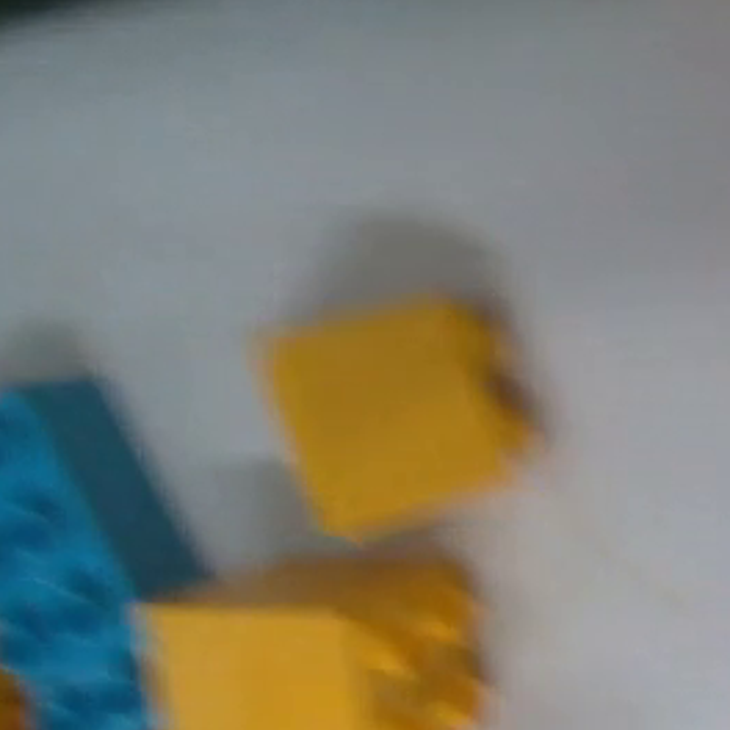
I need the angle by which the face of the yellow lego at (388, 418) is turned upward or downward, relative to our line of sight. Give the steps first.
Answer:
Normal (right, down, forward): [0.10, -0.13, -0.99]
Result: Upward by 5 degrees
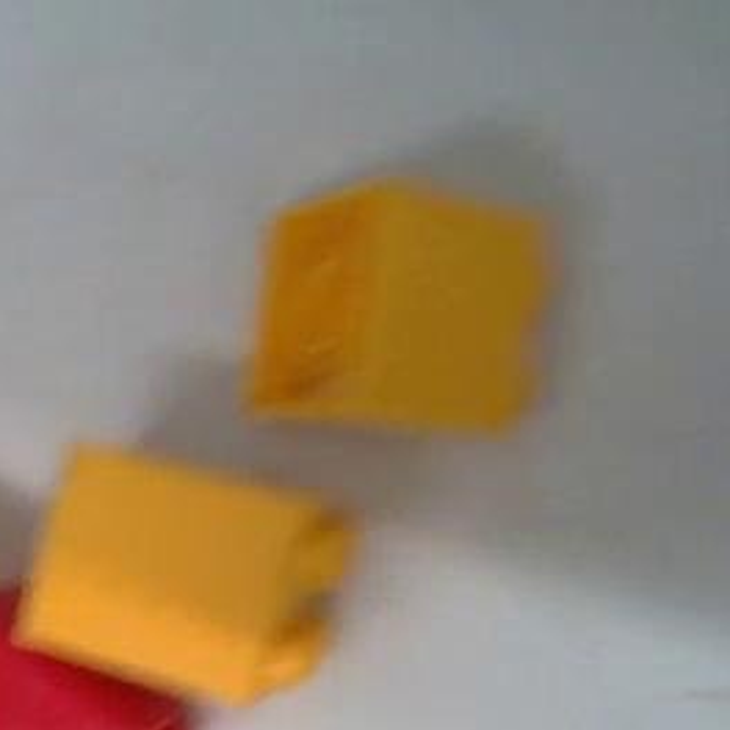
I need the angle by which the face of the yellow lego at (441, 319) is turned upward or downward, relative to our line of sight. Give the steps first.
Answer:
Normal (right, down, forward): [0.57, -0.01, -0.82]
Result: Upward by 3 degrees
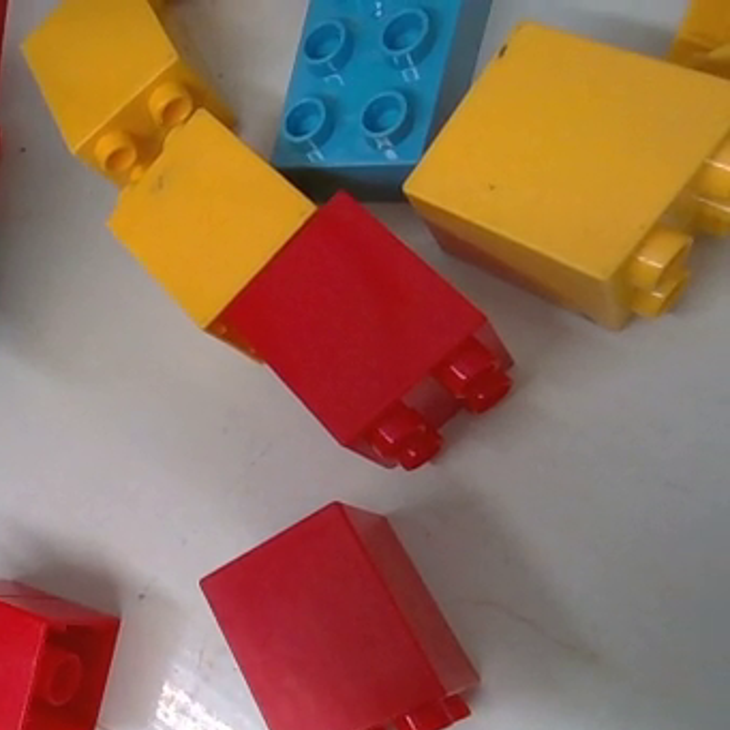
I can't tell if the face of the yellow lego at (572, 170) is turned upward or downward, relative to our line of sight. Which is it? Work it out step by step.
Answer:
Normal (right, down, forward): [-0.29, -0.23, -0.93]
Result: Upward
